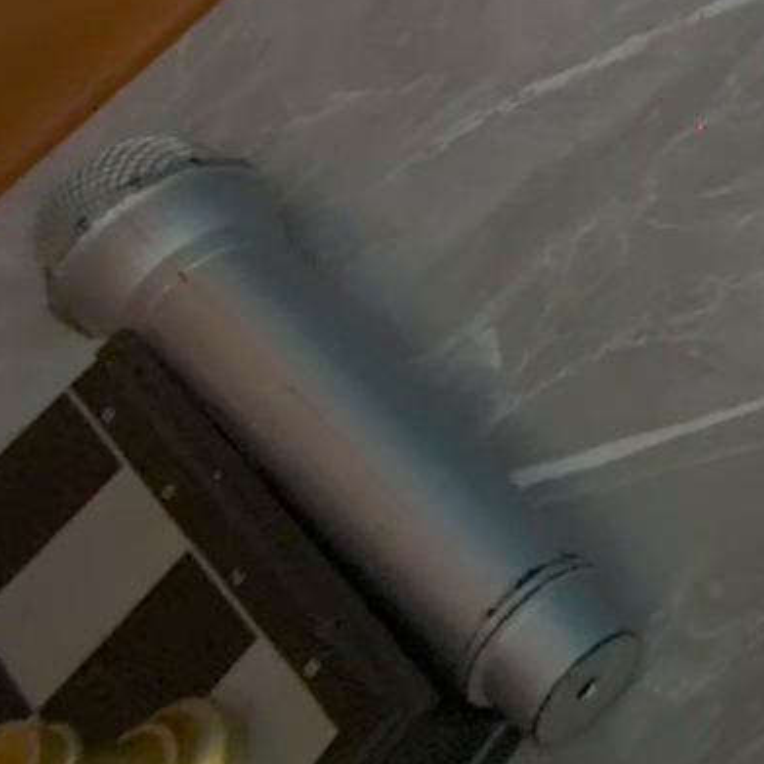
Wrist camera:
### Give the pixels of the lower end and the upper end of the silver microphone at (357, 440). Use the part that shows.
(608, 706) and (90, 157)

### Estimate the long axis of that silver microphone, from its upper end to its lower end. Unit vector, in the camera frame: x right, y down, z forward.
x=0.51, y=0.57, z=-0.64

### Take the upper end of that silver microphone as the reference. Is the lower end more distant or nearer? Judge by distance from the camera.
Nearer

